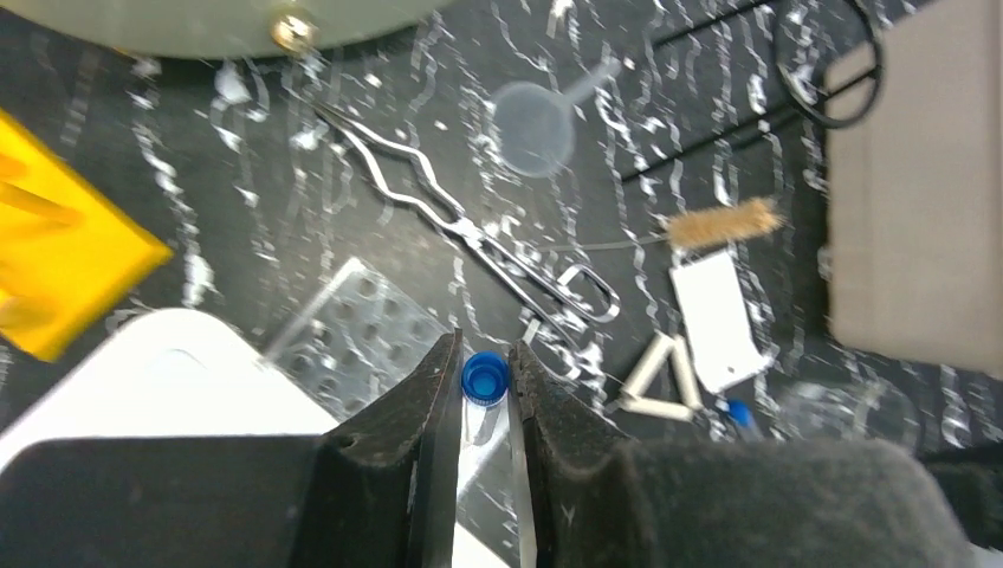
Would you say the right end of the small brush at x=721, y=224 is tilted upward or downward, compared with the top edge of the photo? up
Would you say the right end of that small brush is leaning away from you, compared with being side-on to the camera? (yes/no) yes
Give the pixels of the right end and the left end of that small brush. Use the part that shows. x=782, y=213 and x=665, y=235
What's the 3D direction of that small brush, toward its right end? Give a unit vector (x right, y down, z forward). x=0.95, y=-0.19, z=0.26
